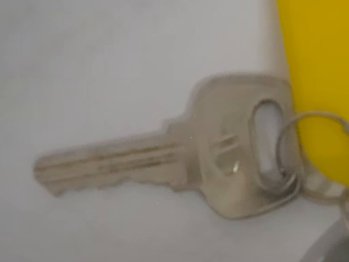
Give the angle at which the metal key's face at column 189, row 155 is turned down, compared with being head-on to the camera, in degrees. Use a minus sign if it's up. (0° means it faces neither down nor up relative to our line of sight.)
0
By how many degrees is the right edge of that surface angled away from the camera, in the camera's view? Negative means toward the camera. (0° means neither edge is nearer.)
-12
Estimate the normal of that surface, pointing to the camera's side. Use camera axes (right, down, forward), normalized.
(-0.23, -0.05, -0.97)
